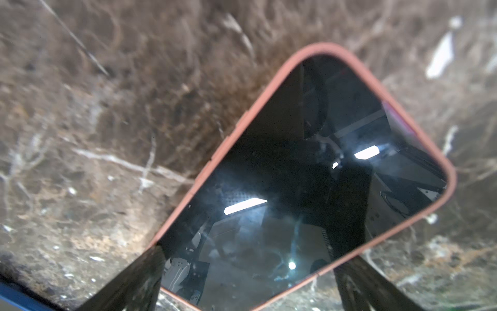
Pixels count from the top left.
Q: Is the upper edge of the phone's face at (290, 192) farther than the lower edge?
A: No
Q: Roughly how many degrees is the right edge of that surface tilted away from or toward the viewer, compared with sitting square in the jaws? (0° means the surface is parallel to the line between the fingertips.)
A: Toward the viewer by 6°
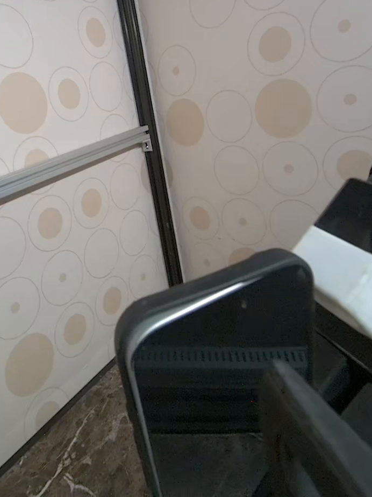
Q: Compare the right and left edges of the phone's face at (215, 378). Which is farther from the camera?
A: The right edge
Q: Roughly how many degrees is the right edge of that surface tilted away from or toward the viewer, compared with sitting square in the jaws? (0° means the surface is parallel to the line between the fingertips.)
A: Away from the viewer by 19°
